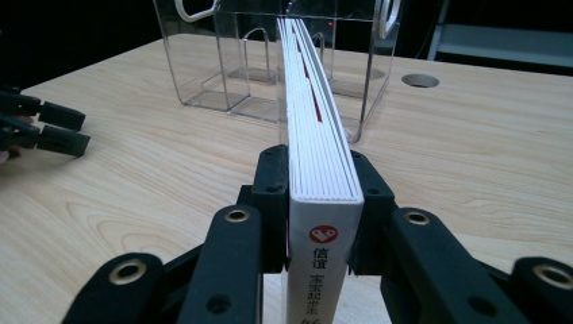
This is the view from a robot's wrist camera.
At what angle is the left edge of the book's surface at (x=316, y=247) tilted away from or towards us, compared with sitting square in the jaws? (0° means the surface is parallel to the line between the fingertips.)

Towards by 1 degree.

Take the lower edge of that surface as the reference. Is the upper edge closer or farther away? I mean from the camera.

Closer.

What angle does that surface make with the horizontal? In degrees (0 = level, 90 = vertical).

84 degrees.

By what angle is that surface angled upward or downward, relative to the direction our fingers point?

Down by 15 degrees.

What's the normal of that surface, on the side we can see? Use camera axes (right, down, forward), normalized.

(0.03, 0.53, -0.85)

